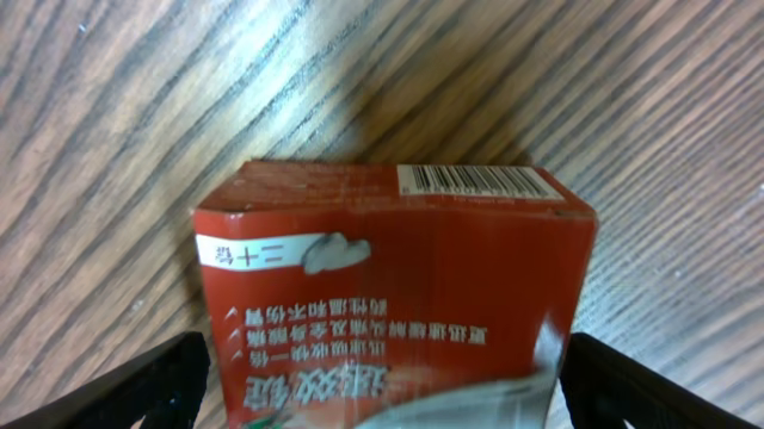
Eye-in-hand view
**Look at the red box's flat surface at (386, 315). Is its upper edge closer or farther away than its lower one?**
Closer

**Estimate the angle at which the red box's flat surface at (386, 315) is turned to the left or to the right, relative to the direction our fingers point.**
0 degrees

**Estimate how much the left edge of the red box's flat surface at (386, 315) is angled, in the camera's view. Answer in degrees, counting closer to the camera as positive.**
1

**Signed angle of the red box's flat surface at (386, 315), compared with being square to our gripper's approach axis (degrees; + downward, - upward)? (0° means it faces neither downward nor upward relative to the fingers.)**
-6

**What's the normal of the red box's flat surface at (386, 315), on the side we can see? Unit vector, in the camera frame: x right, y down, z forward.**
(0.00, 0.32, -0.95)

